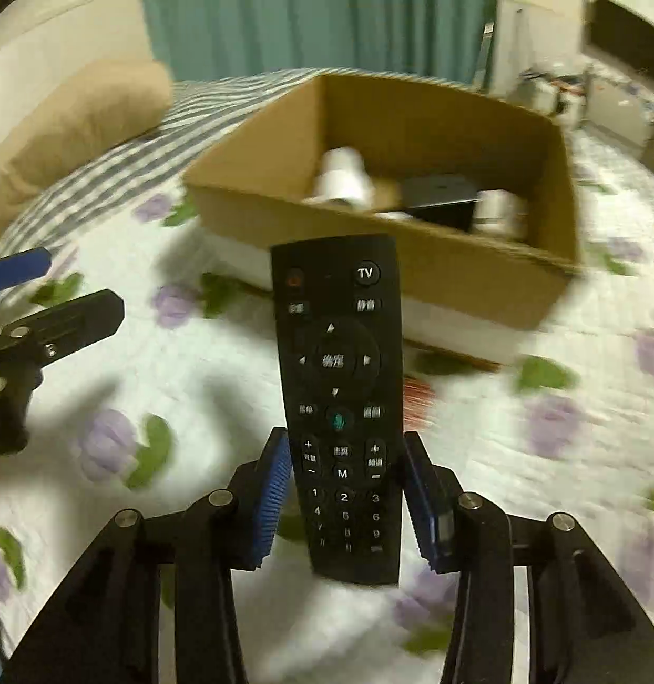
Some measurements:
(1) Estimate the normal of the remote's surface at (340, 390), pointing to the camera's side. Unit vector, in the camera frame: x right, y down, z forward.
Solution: [-0.20, 0.14, -0.97]
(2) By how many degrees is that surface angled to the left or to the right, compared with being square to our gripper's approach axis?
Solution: 8° left
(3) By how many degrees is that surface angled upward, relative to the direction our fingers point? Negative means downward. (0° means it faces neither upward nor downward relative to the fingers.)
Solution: 5
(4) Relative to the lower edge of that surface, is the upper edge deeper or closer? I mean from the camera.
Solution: closer
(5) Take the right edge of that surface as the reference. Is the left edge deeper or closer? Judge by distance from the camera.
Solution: deeper
